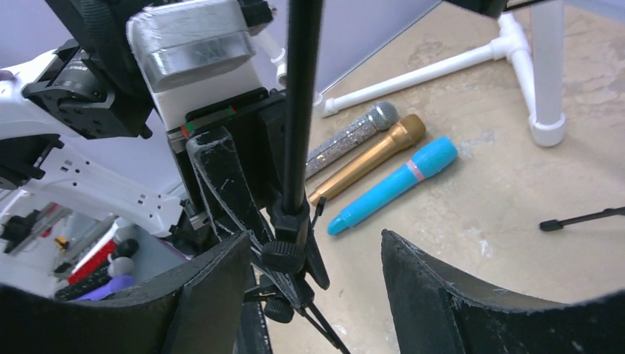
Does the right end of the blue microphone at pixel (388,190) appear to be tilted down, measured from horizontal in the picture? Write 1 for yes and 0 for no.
0
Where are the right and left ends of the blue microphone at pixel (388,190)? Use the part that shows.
(452,143) and (328,233)
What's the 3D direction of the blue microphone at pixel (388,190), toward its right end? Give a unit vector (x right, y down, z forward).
(0.77, -0.60, -0.24)
